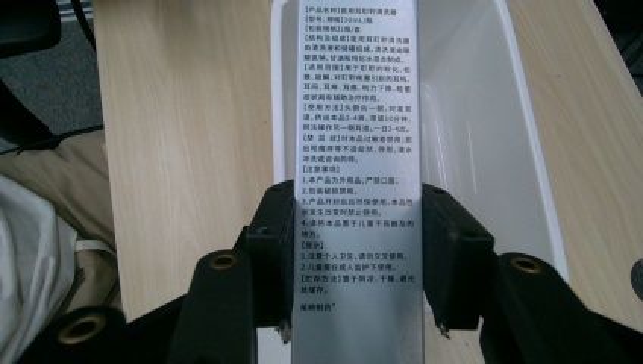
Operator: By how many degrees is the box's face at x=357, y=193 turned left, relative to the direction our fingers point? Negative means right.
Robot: -2
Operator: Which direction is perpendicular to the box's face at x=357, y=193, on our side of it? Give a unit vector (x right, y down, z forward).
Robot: x=0.03, y=-0.13, z=-0.99
